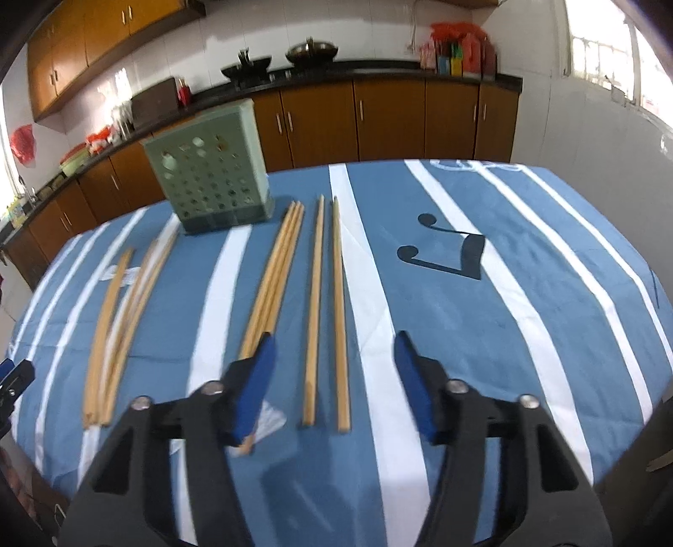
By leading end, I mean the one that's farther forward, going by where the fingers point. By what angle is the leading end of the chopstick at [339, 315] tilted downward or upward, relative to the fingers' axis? 30 degrees up.
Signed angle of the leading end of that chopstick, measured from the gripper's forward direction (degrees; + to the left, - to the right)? 1
